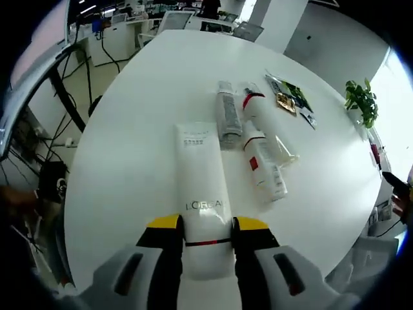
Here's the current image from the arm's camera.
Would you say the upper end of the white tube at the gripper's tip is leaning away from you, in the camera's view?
Yep.
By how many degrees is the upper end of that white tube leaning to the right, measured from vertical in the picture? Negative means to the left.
-7
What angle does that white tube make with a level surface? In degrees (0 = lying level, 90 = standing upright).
6 degrees.
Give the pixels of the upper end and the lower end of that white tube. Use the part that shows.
(x=196, y=122) and (x=214, y=278)
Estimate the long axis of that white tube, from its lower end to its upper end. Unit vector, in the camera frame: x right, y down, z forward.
x=-0.11, y=-0.83, z=0.55
